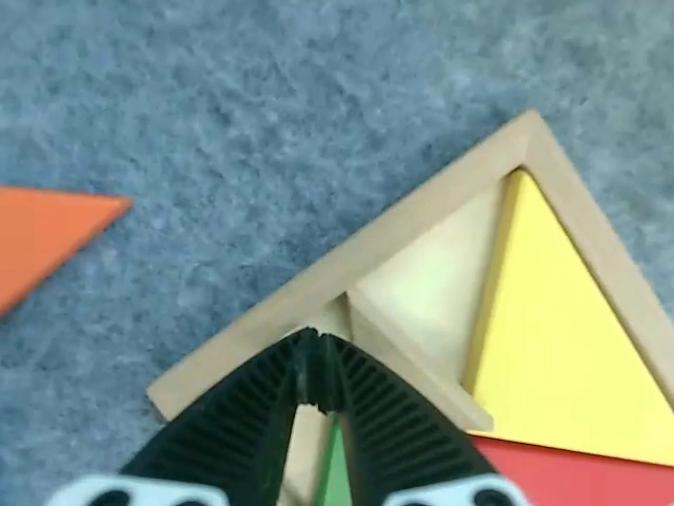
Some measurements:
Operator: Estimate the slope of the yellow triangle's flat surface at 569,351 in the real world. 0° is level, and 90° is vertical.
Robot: 1°
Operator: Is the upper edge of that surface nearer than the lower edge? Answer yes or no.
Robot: yes
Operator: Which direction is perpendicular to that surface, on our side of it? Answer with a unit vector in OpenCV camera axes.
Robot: x=0.03, y=0.13, z=-0.99
